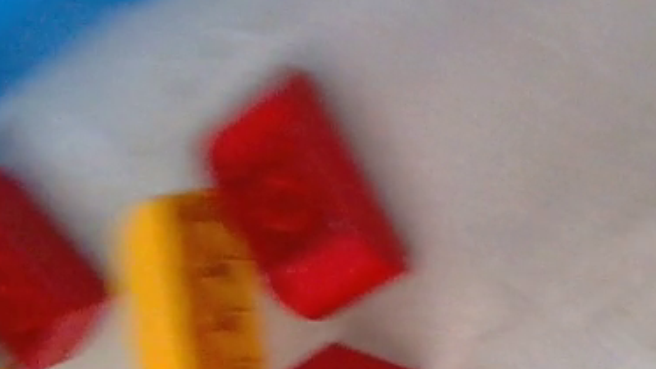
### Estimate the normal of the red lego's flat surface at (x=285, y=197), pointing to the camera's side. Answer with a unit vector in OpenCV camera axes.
(-0.54, 0.06, -0.84)

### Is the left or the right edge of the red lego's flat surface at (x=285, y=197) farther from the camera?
left

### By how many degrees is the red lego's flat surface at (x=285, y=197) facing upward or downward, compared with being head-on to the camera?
5 degrees down

